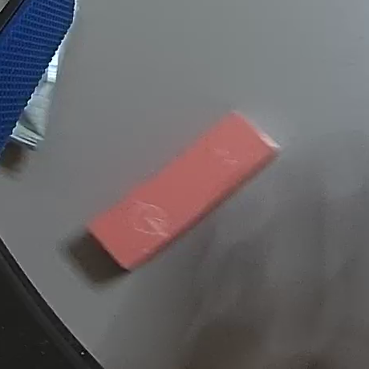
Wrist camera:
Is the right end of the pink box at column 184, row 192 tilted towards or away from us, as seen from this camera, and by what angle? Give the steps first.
Ends: right column 258, row 127; left column 107, row 251
Axis, left to right (right, down, forward): x=0.73, y=-0.68, z=-0.05
Result: towards by 4°

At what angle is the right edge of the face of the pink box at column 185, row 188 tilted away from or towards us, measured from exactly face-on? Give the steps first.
Normal (right, down, forward): x=-0.10, y=-0.03, z=-0.99
Result: towards by 6°

